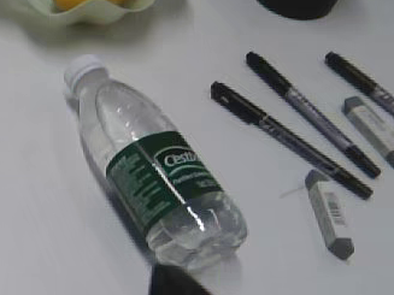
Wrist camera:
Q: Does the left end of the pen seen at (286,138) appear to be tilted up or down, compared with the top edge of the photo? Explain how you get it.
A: Ends: left (211,85); right (370,195)
Result: Up.
